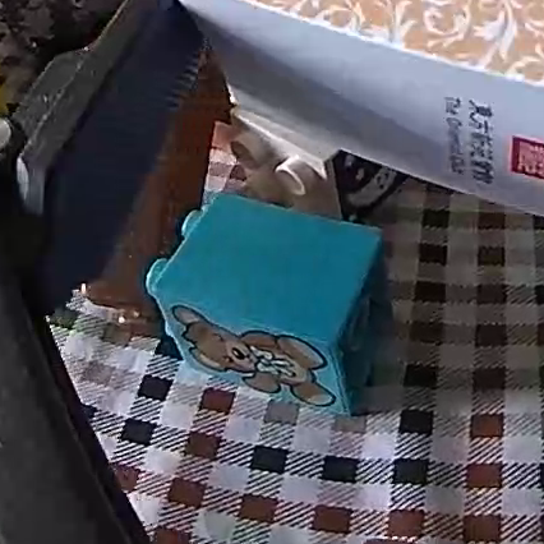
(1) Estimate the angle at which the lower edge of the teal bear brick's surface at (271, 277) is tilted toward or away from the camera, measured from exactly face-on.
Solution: 37° toward
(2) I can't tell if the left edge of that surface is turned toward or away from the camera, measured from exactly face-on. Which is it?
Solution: away
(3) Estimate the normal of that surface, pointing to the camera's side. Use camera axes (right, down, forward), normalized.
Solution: [-0.13, -0.60, -0.79]
